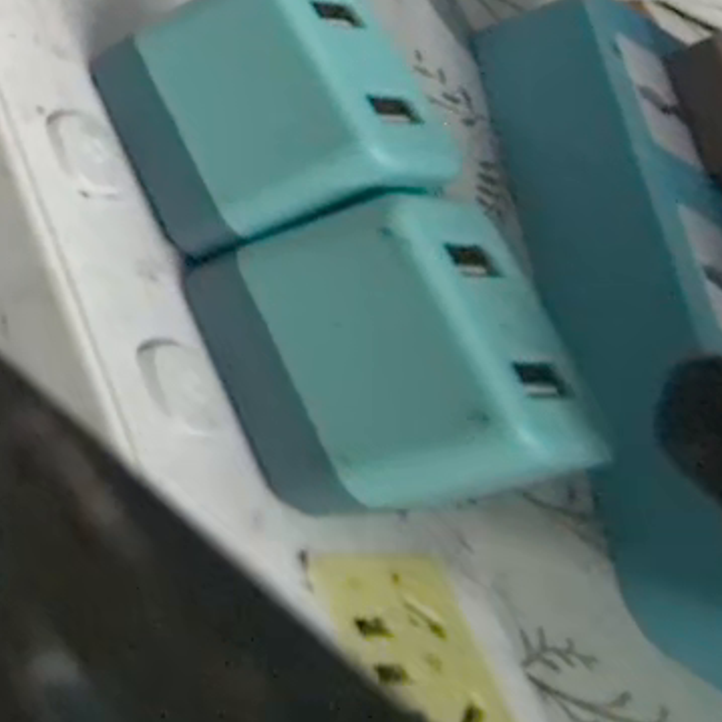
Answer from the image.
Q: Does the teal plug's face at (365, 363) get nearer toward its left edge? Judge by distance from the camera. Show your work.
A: Normal (right, down, forward): [-0.50, 0.05, -0.86]
Result: No.
